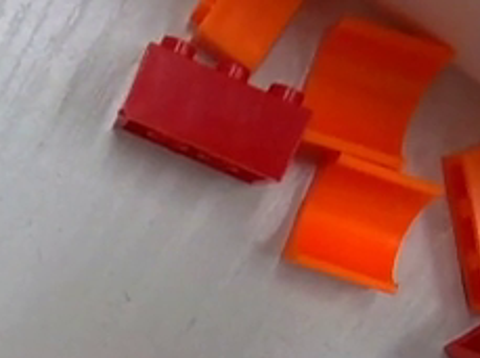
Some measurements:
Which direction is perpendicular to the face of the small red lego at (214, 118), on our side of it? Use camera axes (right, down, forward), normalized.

[0.16, -0.01, -0.99]

